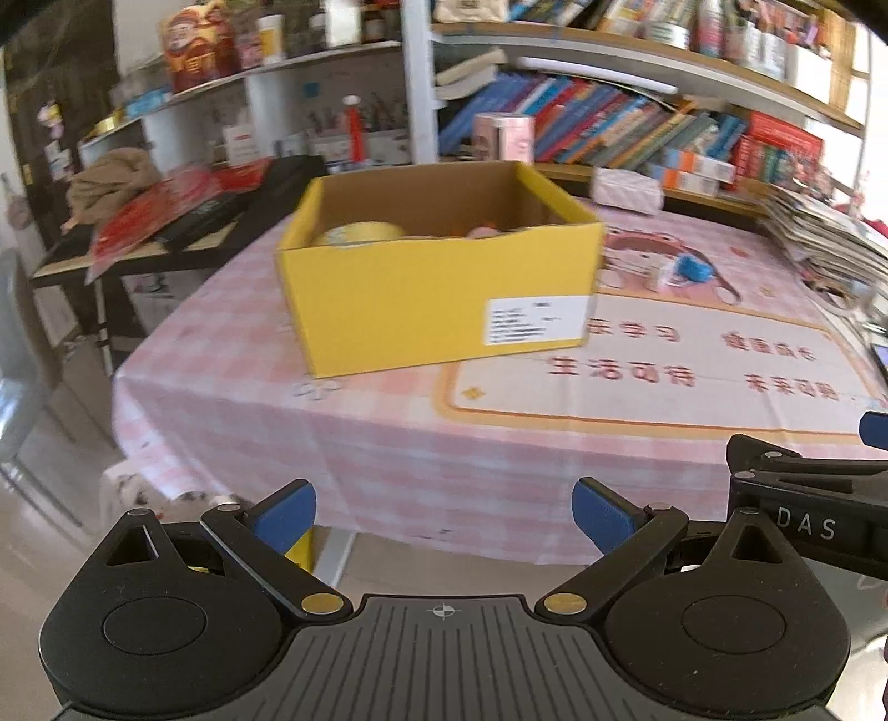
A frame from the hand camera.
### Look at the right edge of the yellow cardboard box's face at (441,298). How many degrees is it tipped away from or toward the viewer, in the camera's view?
10° away

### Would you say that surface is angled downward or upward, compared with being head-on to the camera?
Down

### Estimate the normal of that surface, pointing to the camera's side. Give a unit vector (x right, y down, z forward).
x=0.15, y=0.64, z=-0.75

